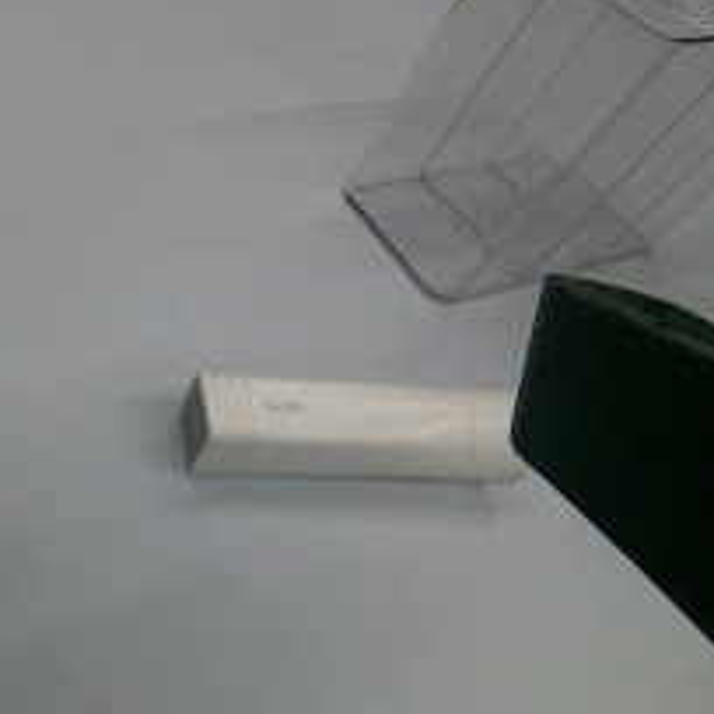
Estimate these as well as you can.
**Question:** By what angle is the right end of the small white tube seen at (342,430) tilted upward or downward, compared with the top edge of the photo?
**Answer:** 2 deg downward

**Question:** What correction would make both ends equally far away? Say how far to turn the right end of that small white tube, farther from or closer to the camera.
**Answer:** turn it 29 deg closer to the camera

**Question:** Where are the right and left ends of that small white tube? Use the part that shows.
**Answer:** (522,438) and (183,423)

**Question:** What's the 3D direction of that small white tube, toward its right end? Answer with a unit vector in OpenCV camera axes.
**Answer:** (0.87, 0.05, 0.49)

